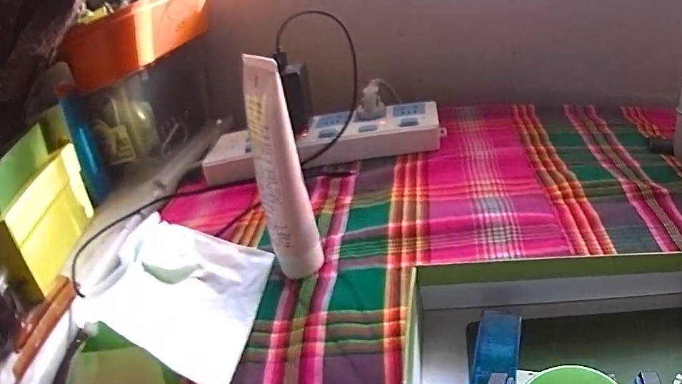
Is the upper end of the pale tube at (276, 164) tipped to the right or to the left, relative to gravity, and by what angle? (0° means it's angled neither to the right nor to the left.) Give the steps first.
Ends: upper (258, 50); lower (305, 277)
Axis, lower to upper (right, down, forward): [-0.18, -0.88, -0.45]
Up: [-0.20, -0.85, -0.49]
Result: Right by 2°
